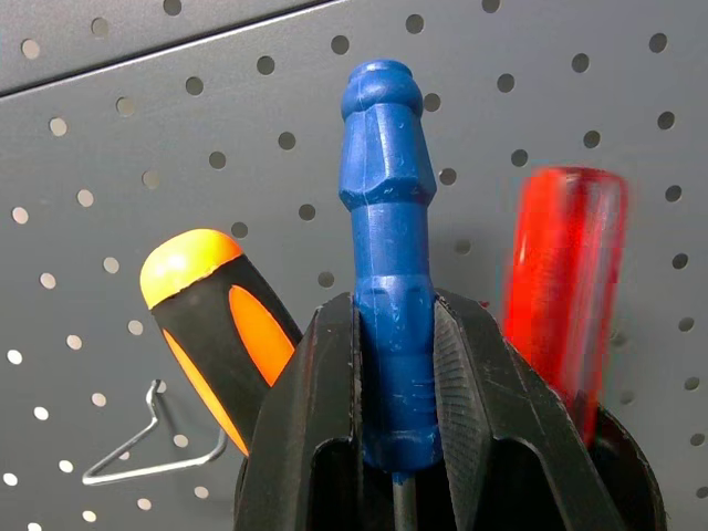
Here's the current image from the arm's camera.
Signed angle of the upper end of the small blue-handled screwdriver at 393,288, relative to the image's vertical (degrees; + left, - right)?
3
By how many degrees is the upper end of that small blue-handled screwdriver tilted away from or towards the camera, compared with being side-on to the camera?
away by 7 degrees
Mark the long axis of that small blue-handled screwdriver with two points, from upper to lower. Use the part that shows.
382,59 and 403,529
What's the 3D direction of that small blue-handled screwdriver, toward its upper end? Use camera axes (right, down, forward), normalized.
x=-0.03, y=-0.99, z=0.15
